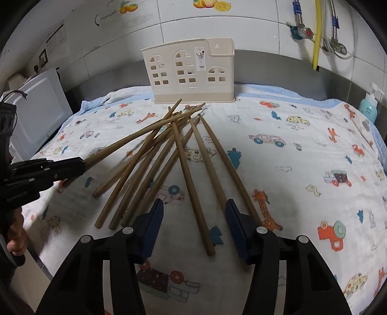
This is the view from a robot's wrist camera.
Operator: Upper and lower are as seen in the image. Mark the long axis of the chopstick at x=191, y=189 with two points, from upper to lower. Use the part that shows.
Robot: x=172, y=122 and x=211, y=255
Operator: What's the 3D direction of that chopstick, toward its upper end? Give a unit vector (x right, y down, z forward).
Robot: x=-0.25, y=-0.69, z=0.68
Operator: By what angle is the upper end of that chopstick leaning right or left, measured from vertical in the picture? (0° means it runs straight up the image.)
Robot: Left by 16 degrees.
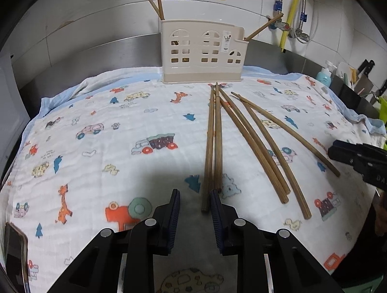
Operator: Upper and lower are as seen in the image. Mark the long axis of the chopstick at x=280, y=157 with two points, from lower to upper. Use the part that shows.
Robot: x=309, y=218 and x=242, y=100
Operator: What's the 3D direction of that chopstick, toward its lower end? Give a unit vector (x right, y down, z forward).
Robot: x=0.13, y=0.71, z=-0.69
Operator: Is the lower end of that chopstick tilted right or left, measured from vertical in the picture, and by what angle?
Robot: Right by 29 degrees.
